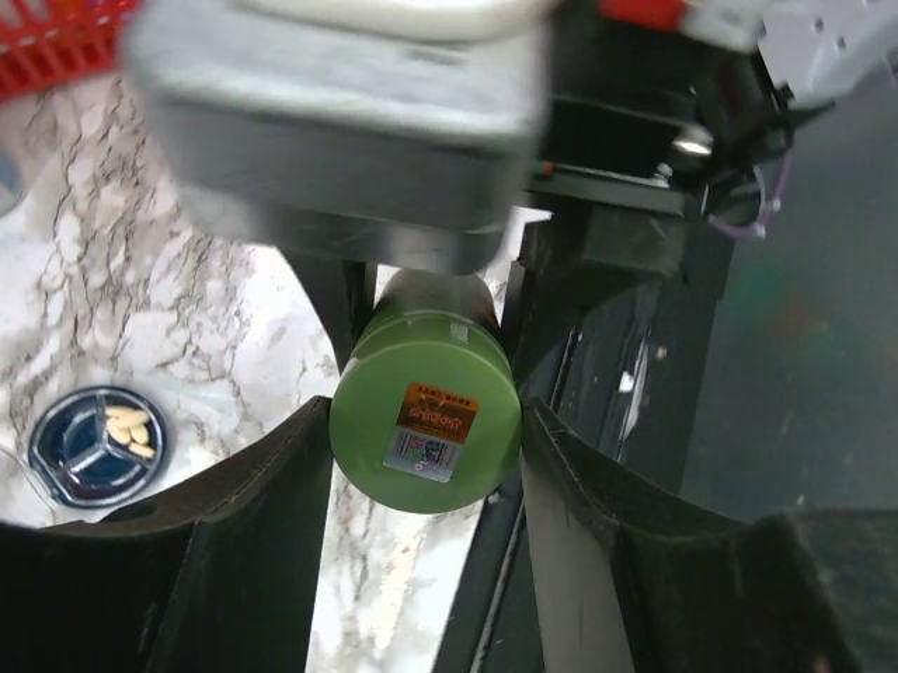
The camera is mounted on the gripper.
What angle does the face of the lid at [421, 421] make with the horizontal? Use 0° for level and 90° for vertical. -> 31 deg
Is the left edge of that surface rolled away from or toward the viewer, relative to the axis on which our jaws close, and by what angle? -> Toward by 1 deg
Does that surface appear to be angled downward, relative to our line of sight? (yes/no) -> Yes
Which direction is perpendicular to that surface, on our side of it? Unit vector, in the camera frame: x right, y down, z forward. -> x=0.01, y=0.29, z=-0.96
